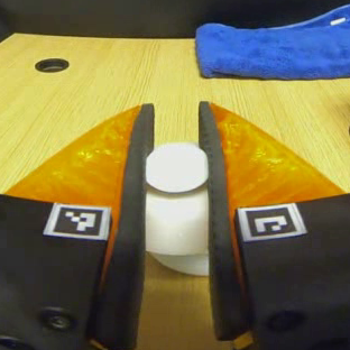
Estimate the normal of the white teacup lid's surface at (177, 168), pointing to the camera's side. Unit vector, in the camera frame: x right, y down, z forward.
[-0.03, -0.62, -0.78]

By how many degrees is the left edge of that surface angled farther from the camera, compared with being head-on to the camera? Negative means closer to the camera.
2

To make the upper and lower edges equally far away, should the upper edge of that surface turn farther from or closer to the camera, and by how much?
turn it 40° closer to the camera

